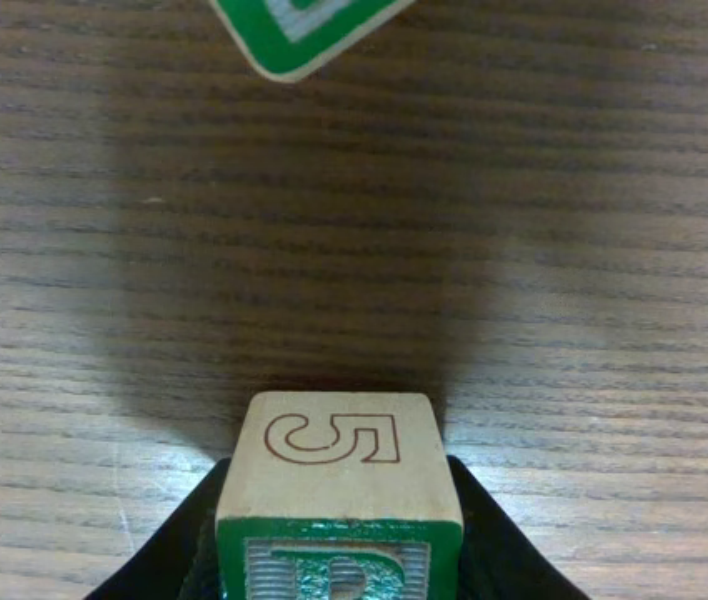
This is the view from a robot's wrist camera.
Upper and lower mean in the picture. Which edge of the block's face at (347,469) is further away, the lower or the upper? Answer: The upper edge.
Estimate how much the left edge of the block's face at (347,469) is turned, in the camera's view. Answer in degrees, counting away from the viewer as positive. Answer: -2
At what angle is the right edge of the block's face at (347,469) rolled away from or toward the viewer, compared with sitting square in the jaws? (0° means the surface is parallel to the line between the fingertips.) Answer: 0 degrees.
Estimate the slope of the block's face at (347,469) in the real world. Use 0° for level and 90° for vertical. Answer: 83 degrees.
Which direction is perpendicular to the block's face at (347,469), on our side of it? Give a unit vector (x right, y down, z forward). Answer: (0.03, -0.88, -0.47)
